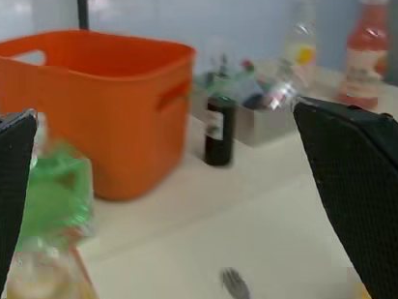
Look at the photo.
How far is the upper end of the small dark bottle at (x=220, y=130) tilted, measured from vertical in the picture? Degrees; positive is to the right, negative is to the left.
5
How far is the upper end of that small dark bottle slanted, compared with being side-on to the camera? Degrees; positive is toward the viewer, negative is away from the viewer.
24
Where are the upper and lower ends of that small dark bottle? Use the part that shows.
(x=223, y=95) and (x=217, y=166)
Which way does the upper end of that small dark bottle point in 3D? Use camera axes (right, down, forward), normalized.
[0.07, -0.89, -0.45]
